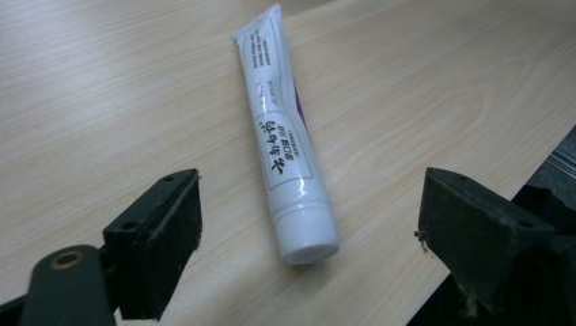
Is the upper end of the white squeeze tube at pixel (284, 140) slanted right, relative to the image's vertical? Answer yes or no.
no
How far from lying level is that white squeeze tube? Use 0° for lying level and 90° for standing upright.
1°
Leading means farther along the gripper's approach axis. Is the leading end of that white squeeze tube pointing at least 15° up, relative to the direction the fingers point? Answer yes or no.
yes
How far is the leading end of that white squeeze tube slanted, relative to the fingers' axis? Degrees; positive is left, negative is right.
14
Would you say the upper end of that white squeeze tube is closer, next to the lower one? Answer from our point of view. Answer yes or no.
no
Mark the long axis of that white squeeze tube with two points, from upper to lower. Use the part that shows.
(252, 10) and (313, 262)
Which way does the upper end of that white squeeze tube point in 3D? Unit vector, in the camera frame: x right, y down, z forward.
(-0.19, -0.80, 0.57)
